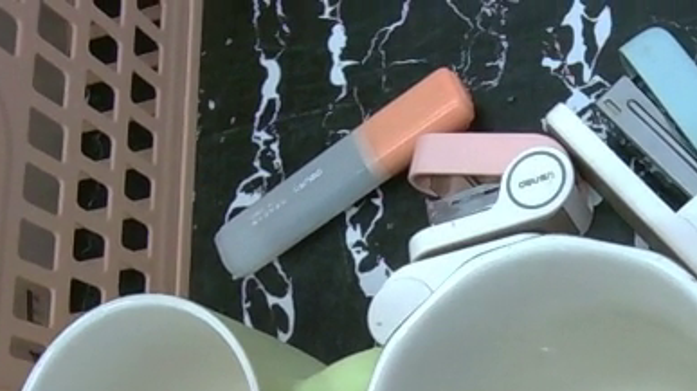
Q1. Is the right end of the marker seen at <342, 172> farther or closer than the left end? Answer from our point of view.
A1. closer

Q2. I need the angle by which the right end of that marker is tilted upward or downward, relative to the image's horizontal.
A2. upward by 37°

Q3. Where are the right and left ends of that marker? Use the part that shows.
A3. <462, 84> and <222, 262>

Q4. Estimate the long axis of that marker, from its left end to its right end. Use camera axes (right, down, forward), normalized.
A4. x=0.77, y=-0.57, z=-0.29

